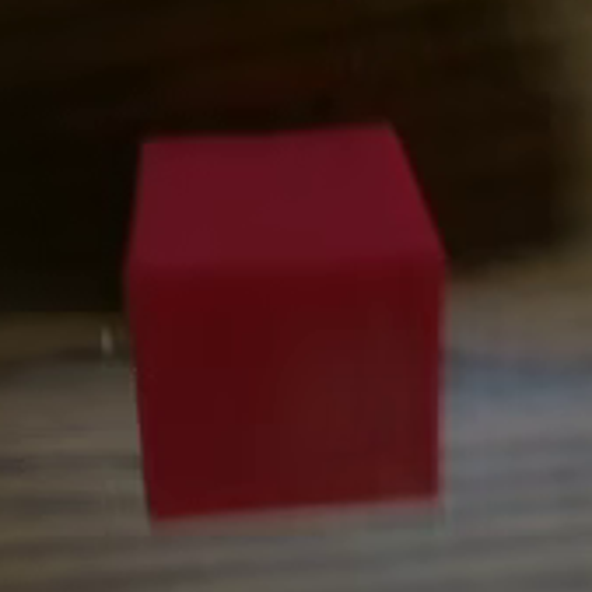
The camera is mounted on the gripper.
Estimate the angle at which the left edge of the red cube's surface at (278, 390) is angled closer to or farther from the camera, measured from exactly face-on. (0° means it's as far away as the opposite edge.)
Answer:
closer by 5 degrees
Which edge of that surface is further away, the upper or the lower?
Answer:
lower
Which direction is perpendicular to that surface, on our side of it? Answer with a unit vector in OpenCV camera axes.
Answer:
[0.08, 0.46, -0.88]
